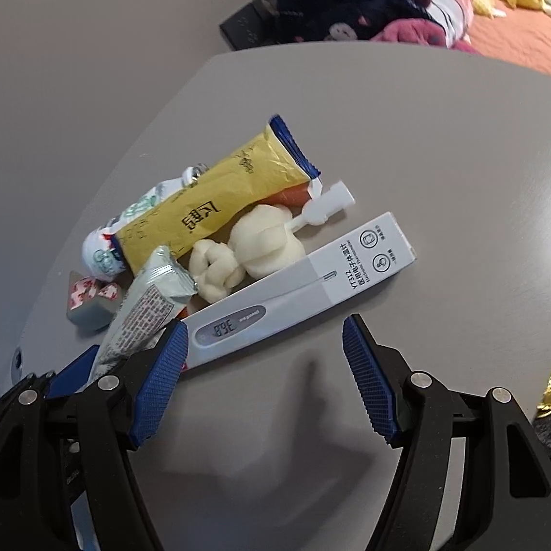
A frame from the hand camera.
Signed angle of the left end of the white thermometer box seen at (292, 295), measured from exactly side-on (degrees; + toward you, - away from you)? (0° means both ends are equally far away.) -15
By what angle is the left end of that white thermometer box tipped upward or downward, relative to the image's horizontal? 27° down
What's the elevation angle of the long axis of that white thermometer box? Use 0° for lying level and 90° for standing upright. 0°
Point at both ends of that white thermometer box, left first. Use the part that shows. (177, 350) and (404, 234)
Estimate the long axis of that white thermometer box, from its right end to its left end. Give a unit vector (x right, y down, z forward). (-0.86, 0.46, 0.23)
